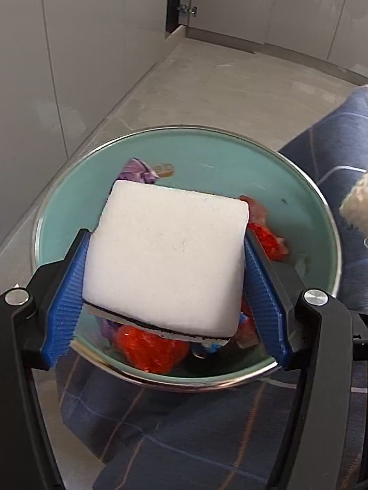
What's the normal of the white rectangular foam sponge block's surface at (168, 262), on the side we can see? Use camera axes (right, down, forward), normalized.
x=0.07, y=-0.39, z=-0.92
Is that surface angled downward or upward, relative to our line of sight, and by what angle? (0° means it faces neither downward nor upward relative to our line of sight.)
Upward by 20 degrees
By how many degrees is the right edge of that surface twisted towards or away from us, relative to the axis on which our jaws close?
0 degrees
